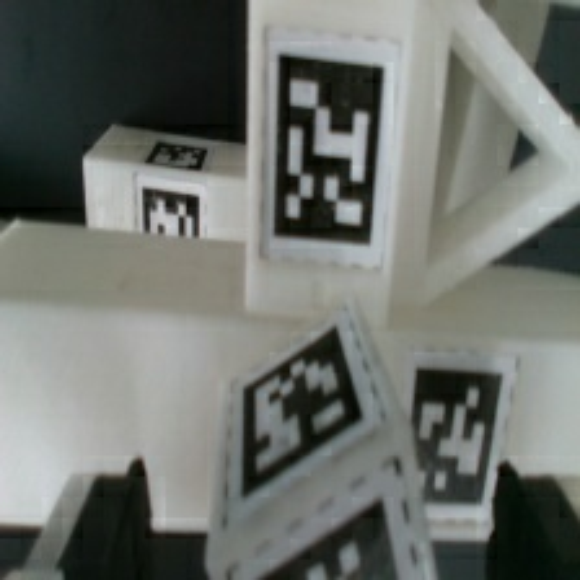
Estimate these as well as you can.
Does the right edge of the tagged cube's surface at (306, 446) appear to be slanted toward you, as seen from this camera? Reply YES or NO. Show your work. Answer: Normal (right, down, forward): [-0.35, -0.85, -0.39]
Result: YES
